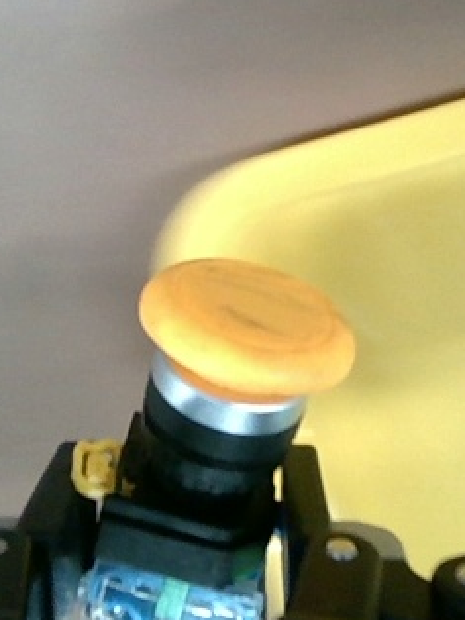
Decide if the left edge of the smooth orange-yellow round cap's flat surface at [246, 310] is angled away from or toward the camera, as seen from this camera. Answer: toward the camera
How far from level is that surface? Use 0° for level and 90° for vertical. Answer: 76 degrees
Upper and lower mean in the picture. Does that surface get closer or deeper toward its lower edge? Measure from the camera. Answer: closer
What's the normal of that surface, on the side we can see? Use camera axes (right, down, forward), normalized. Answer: [0.20, -0.75, -0.63]
